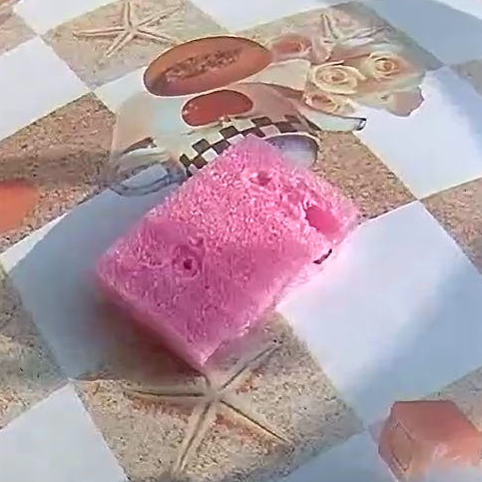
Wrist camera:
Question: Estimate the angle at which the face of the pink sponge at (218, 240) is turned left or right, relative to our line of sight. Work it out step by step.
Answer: Normal (right, down, forward): x=0.01, y=-0.47, z=-0.88
Result: 2° left

